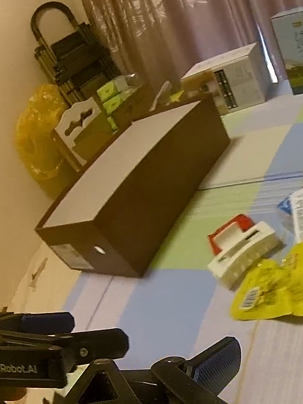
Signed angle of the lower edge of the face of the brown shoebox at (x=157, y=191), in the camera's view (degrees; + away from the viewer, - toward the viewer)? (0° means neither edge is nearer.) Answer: -4
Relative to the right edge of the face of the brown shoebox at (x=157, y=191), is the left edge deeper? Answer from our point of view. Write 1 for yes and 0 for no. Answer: 0
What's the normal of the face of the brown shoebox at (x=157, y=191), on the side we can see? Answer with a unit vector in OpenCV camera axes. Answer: (0.68, -0.04, -0.74)
